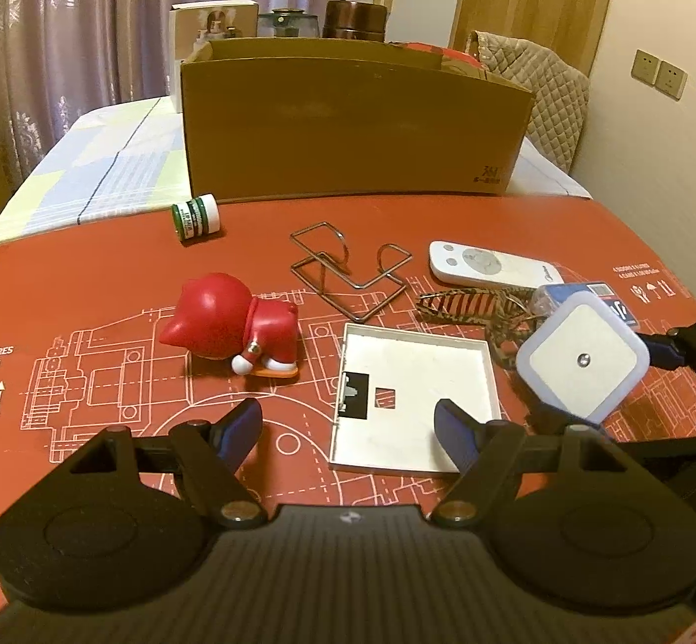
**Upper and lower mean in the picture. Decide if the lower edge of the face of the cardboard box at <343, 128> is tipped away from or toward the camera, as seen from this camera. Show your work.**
Normal (right, down, forward): [0.25, 0.76, -0.60]
Result: Away from the camera.

